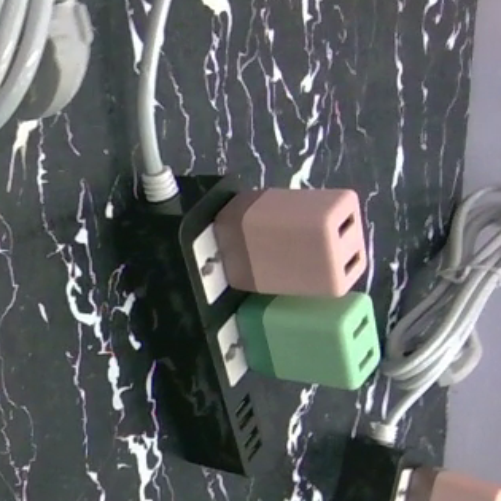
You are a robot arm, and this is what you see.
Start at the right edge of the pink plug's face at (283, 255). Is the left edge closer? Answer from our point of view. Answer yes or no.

No

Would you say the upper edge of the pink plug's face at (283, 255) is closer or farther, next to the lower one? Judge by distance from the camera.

Closer

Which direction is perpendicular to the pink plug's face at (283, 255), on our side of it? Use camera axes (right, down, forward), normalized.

x=-0.42, y=0.54, z=-0.73

